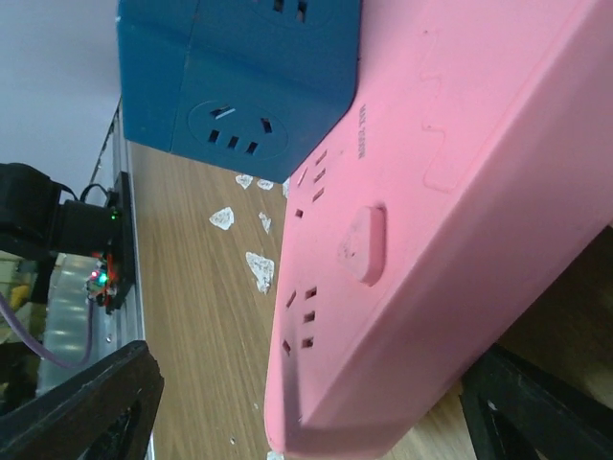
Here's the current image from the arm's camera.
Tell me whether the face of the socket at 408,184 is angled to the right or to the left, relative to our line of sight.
left

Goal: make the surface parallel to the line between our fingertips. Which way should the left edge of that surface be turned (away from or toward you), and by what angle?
turn it toward me by 64 deg

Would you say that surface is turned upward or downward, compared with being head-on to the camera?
up

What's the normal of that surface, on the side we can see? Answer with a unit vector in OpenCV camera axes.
(-0.90, -0.21, -0.37)

